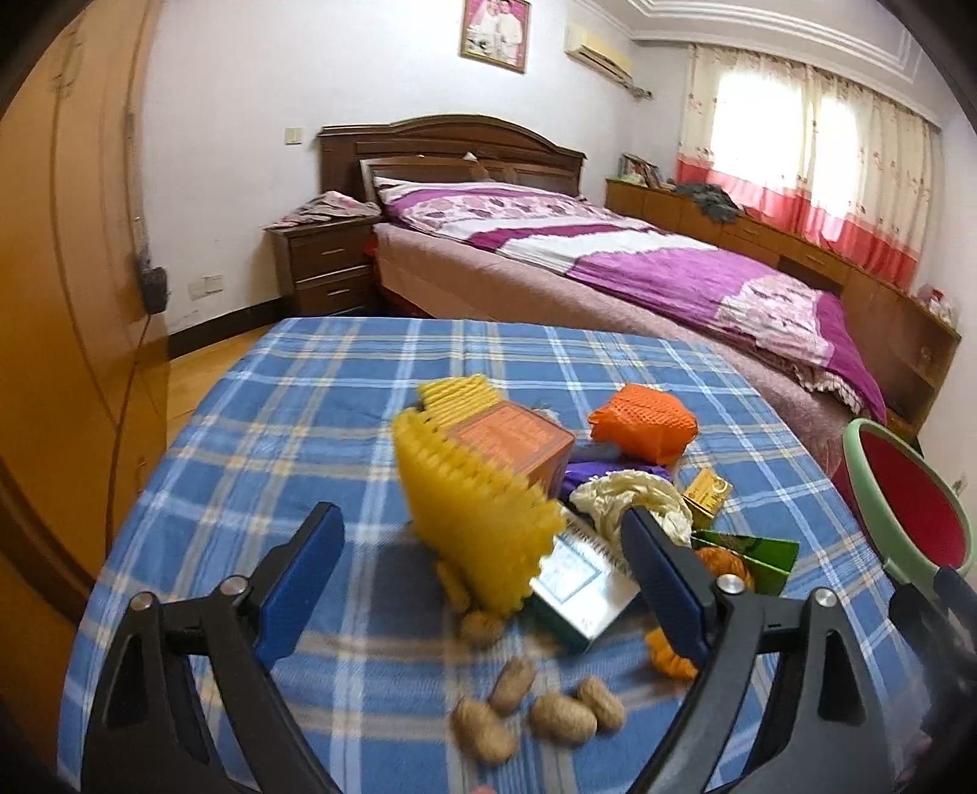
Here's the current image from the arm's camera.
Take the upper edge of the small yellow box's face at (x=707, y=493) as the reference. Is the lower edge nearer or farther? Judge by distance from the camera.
Nearer
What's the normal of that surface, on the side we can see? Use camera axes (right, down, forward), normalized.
(0.07, -0.84, -0.54)
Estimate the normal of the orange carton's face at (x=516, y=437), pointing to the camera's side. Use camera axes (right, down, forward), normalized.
(0.09, -0.84, -0.54)
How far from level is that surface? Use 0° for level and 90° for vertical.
2°
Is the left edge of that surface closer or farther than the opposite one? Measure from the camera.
Closer
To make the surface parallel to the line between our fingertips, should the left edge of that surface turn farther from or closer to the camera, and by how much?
Turn it 4° farther from the camera
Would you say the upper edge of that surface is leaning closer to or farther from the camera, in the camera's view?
Farther
